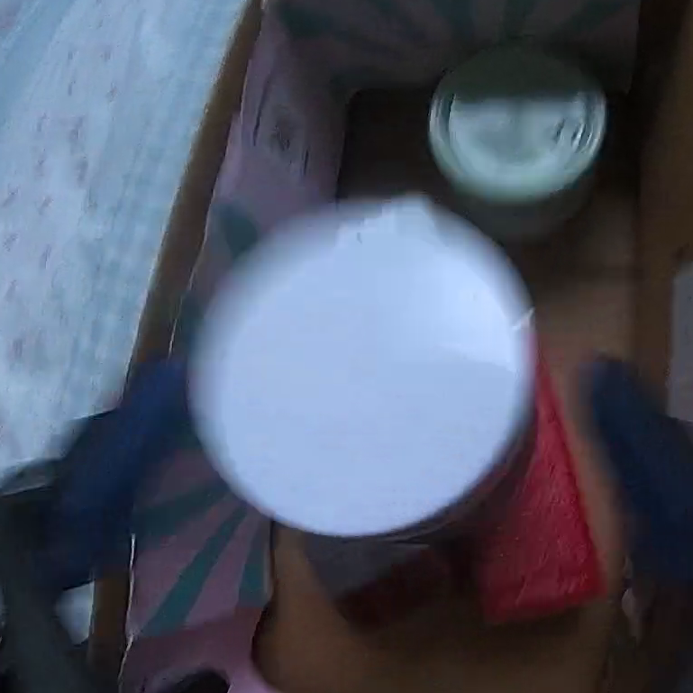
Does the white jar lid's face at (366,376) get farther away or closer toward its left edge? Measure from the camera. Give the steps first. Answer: Normal (right, down, forward): x=-0.18, y=-0.30, z=-0.94
Result: farther away
